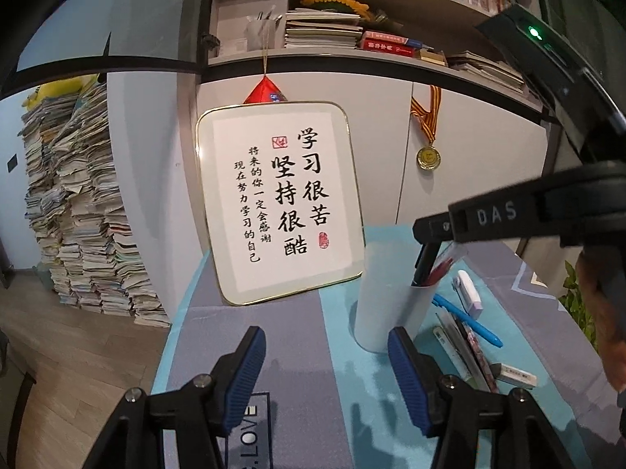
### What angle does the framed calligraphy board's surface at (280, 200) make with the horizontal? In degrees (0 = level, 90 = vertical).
64°

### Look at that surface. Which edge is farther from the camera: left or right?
the right edge

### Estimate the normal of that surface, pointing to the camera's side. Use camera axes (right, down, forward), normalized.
[0.31, 0.04, -0.95]

